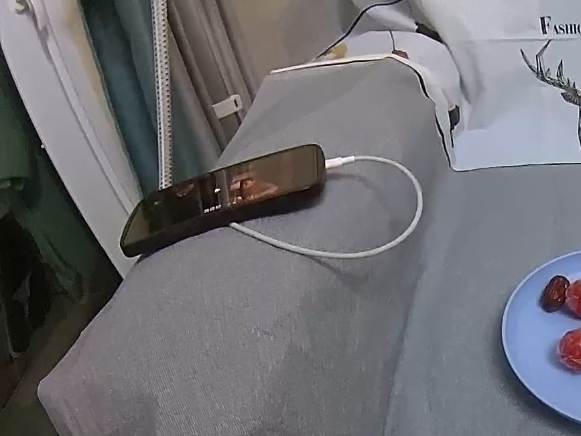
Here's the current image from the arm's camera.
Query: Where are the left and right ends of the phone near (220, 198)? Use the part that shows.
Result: (117, 237) and (326, 168)
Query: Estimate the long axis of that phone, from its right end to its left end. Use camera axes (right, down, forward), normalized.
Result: (-0.97, 0.23, 0.12)
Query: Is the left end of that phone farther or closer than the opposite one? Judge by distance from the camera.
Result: Farther.
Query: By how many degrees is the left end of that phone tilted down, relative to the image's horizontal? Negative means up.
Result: 18
